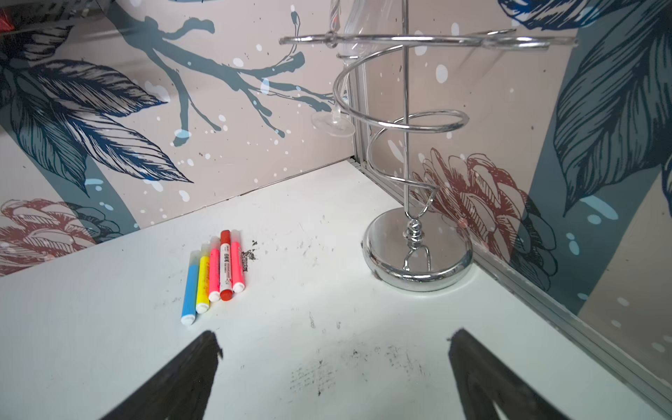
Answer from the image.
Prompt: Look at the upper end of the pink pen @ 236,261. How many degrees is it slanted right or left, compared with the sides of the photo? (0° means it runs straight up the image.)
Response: Left by 3°

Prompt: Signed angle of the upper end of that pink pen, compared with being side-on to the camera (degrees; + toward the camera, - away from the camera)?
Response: -52

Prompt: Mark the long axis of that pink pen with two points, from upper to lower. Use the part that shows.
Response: 234,230 and 238,292

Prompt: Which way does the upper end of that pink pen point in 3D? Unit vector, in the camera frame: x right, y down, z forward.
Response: x=-0.38, y=-0.48, z=0.79

